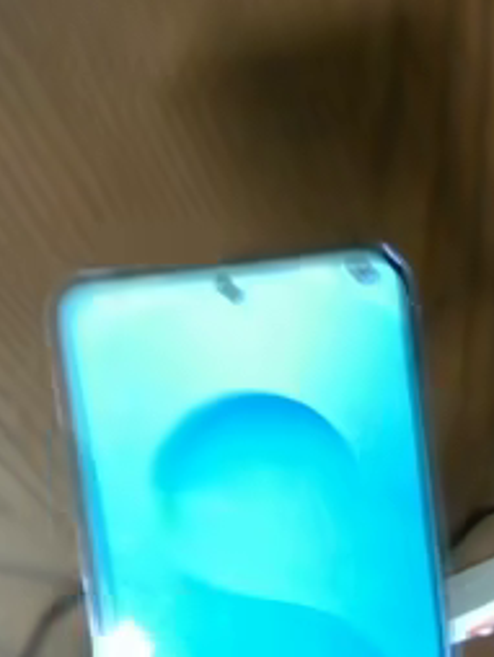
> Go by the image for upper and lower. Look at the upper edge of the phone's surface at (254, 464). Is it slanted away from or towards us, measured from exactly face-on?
Towards.
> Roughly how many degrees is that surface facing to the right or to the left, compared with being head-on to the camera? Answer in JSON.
{"direction": "left", "degrees": 2}
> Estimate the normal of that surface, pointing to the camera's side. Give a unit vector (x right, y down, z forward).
(-0.03, 0.22, -0.97)
